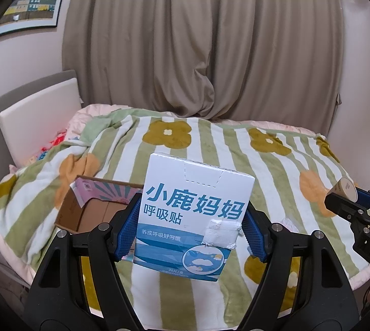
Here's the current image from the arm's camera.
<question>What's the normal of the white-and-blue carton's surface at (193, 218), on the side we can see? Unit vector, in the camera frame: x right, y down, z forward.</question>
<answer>(-0.08, 0.03, -1.00)</answer>
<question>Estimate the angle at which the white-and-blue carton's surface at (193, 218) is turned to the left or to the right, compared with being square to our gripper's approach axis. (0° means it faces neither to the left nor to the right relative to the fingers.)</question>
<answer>Left by 3°.</answer>
